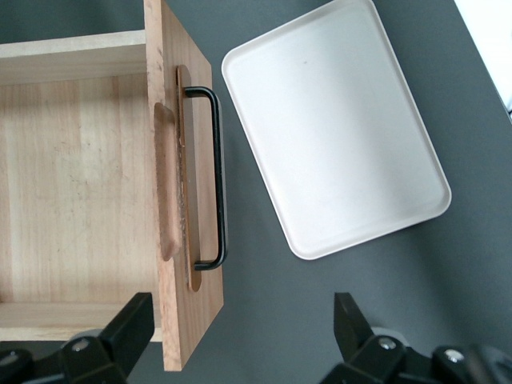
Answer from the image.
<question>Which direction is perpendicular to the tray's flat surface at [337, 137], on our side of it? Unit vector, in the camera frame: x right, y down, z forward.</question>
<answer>x=-0.17, y=0.02, z=-0.99</answer>
